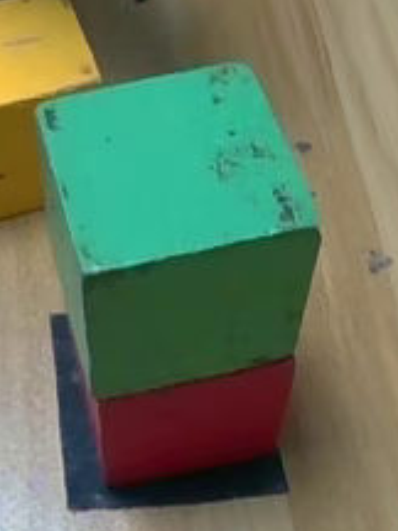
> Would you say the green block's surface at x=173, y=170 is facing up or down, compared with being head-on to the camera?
up
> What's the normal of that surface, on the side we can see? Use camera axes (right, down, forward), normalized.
(0.06, -0.60, -0.80)
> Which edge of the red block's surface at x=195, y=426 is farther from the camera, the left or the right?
right
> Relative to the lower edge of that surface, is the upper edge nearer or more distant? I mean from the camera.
nearer
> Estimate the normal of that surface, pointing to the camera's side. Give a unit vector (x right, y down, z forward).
(0.28, 0.73, -0.62)
